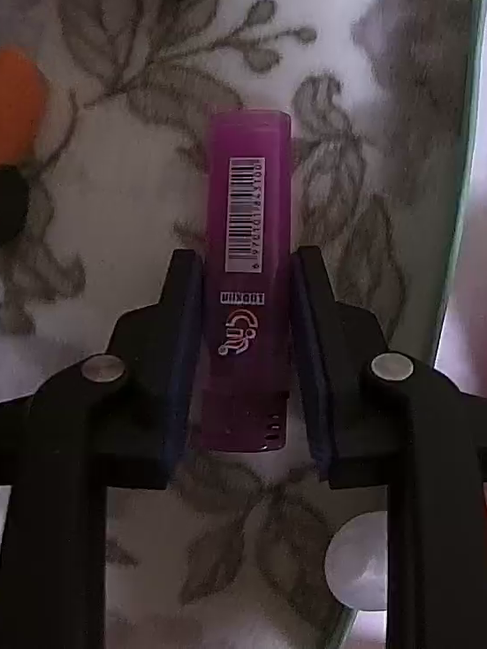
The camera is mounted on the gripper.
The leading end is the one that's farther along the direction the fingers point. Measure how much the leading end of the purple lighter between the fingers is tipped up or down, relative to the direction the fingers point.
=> Up by 58°
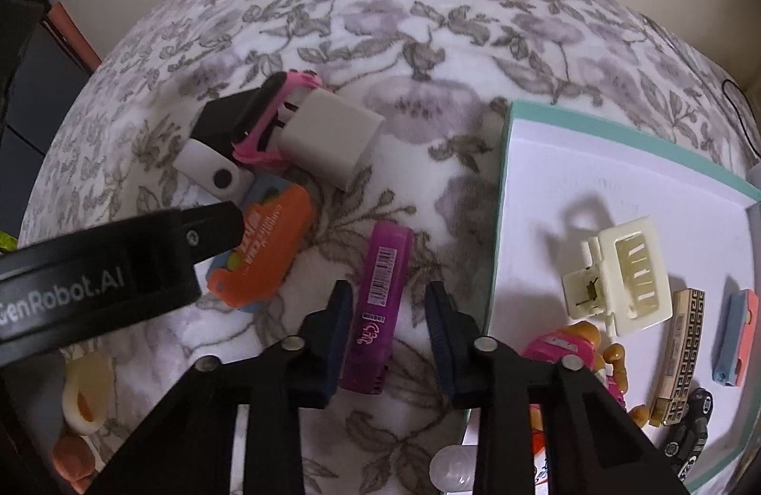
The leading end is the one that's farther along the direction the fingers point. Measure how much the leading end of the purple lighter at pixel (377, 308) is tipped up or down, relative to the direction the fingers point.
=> Up by 56°
